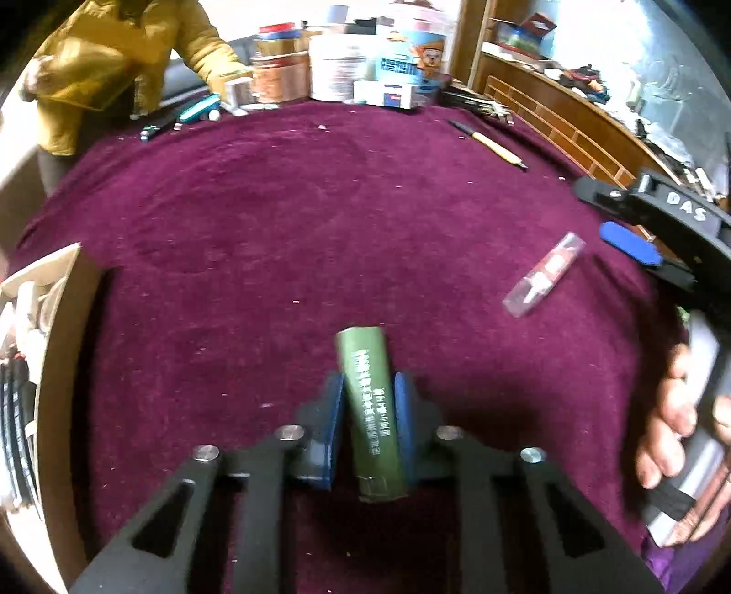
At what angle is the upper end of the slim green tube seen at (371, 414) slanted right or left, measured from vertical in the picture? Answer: 7 degrees left.
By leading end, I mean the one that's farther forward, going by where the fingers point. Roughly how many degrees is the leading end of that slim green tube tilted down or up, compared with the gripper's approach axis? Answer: 44 degrees up.
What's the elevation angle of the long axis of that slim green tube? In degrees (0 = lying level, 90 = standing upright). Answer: 1 degree.
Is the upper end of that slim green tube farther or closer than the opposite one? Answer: Farther.
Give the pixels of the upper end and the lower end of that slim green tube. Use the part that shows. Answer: (360, 325) and (383, 502)
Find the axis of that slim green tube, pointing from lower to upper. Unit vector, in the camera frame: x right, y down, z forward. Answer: x=-0.12, y=-0.83, z=0.54
